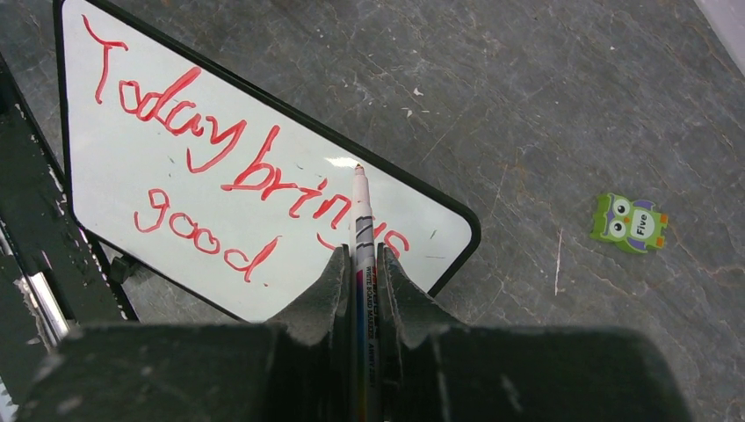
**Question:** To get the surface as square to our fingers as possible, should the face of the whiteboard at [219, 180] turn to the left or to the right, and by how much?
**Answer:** turn it right by 17 degrees

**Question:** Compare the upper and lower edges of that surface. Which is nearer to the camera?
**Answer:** upper

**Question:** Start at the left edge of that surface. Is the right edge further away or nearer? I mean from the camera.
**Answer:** nearer

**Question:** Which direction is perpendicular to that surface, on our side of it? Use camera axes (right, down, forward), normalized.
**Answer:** x=-0.27, y=0.49, z=-0.82

